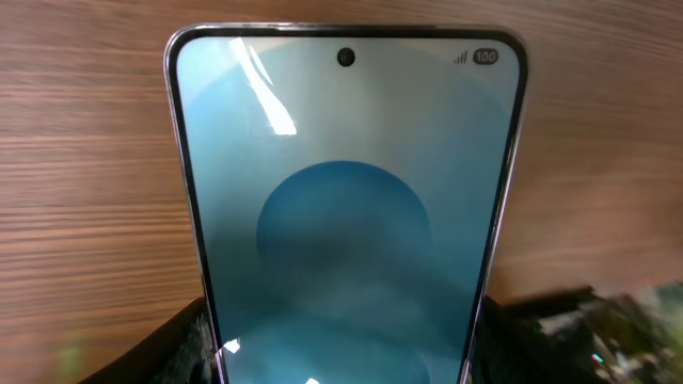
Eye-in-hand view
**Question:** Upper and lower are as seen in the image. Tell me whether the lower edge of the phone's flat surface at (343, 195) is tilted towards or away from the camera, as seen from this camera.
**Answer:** away from the camera

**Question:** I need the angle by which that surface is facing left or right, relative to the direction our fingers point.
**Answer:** 0°

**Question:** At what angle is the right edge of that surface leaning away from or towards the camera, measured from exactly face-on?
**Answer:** 0°

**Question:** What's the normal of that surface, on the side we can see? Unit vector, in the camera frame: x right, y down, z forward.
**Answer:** (0.00, 0.39, -0.92)

